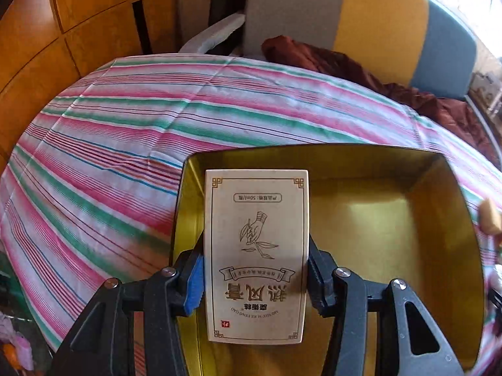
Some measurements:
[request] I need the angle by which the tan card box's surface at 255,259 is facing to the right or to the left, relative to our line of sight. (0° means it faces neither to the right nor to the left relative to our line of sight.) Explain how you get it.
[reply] Normal (right, down, forward): (-0.05, -0.29, -0.95)
Result: 2 degrees to the left
